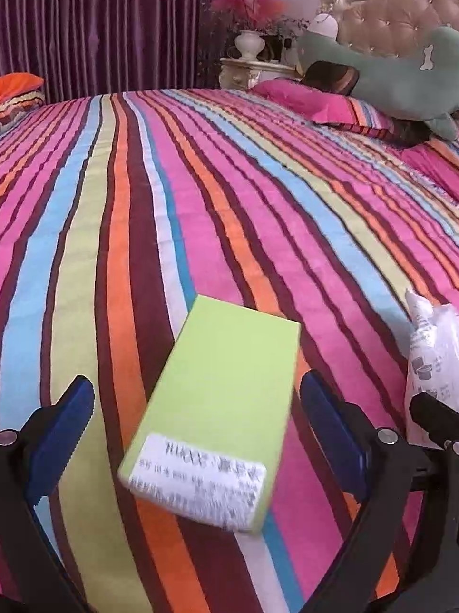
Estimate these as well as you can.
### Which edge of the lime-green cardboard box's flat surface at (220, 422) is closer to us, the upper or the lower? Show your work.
Normal (right, down, forward): [0.11, -0.66, -0.75]
Result: Lower.

